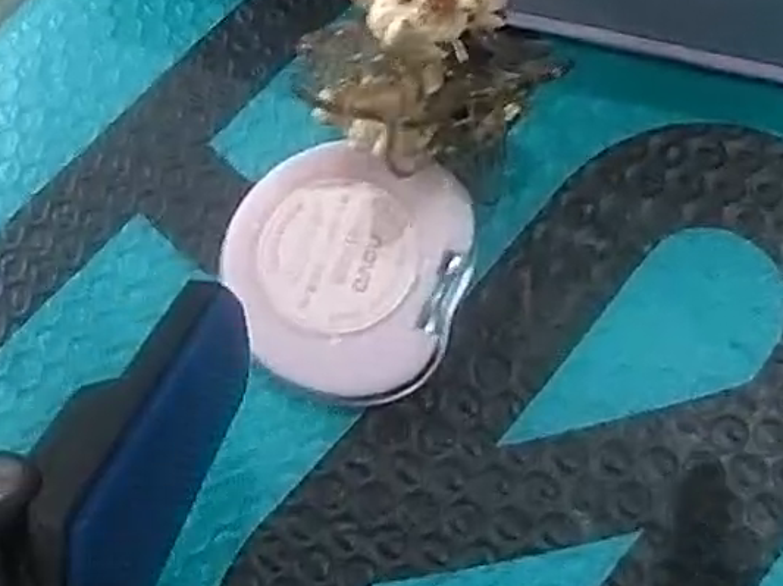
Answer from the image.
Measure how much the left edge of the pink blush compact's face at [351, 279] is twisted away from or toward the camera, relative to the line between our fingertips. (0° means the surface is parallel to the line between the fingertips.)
Away by 1°.
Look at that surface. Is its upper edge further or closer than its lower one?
Further.
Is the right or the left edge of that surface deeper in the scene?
Left.
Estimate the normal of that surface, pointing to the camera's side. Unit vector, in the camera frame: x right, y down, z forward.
[-0.16, -0.30, -0.94]
